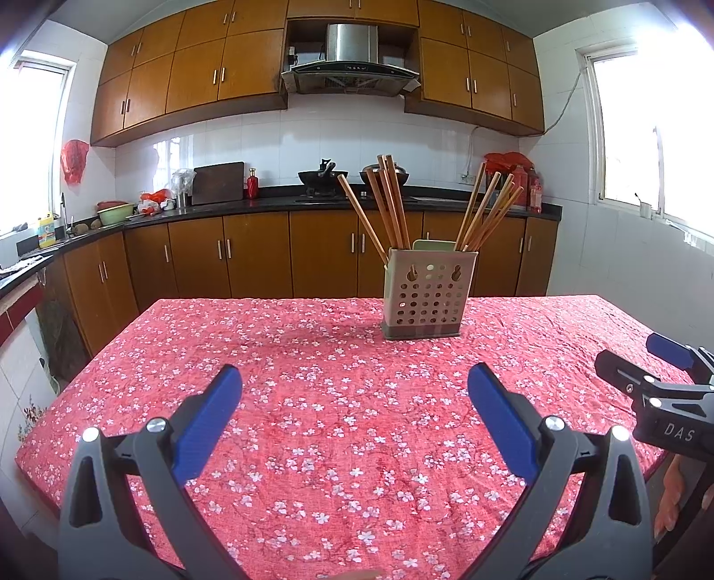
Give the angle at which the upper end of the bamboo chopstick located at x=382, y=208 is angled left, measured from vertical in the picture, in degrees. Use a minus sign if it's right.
19
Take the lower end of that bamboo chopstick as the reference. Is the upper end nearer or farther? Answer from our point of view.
nearer
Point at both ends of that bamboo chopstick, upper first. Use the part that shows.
x=368, y=169 and x=395, y=246
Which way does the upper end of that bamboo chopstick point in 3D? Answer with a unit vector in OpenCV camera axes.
[-0.33, -0.70, -0.64]
